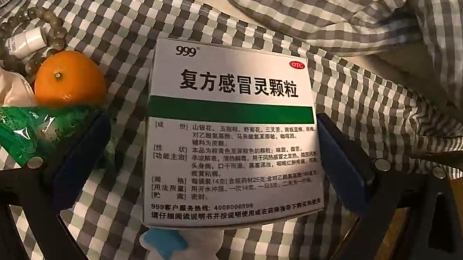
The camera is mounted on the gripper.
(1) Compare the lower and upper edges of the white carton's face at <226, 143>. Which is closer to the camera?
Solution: lower
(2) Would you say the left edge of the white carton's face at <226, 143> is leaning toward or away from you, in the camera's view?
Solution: toward
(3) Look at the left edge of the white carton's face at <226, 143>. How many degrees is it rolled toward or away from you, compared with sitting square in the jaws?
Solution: toward by 14°
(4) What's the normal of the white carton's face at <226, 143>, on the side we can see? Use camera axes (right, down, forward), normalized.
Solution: (0.33, -0.19, -0.92)
